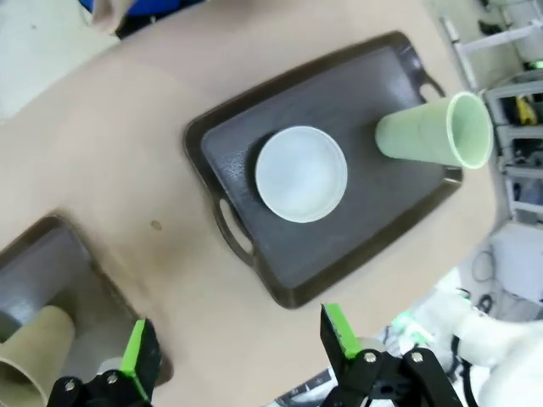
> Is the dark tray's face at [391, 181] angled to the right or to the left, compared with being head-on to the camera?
to the right
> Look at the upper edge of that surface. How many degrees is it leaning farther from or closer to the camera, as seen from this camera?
closer to the camera by 4 degrees
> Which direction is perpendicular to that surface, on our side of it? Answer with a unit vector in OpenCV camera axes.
x=0.25, y=0.11, z=-0.96
